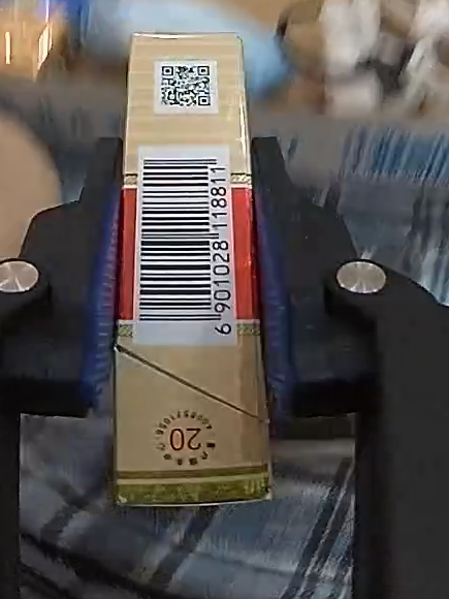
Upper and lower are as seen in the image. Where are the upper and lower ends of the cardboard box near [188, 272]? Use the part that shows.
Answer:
[182, 34] and [195, 505]
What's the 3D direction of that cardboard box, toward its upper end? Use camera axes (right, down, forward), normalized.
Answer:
(-0.05, -0.96, 0.28)
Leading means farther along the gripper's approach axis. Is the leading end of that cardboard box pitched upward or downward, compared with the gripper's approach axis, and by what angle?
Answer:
31 degrees up
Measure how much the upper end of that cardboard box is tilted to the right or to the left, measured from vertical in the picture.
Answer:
2 degrees left
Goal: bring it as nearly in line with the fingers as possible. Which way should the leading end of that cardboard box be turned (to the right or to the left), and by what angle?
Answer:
Turn it 2 degrees right
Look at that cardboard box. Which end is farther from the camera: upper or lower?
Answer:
Upper
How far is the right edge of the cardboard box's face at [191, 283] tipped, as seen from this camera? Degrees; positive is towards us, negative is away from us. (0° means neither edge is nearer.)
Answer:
-1
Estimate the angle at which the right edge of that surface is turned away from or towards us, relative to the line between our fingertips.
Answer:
0 degrees
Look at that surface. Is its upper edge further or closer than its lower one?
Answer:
Further
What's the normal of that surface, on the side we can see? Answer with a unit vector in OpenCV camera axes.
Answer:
(0.06, -0.29, -0.96)
